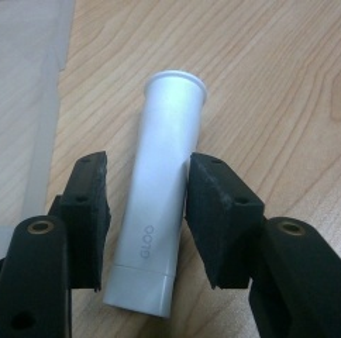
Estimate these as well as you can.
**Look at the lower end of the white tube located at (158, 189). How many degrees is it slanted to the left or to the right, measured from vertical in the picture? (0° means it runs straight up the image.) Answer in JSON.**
{"direction": "left", "degrees": 10}

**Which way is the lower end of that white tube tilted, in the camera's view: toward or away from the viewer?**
Toward

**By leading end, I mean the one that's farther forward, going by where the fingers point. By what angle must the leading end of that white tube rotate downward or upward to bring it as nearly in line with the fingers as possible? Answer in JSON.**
{"turn": "down", "degrees": 46}

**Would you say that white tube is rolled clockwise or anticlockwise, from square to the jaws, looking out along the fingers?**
Clockwise

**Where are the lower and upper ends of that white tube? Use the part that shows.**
(136, 310) and (179, 71)

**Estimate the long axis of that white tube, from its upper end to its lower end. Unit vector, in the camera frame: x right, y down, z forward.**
(-0.14, 0.88, -0.46)

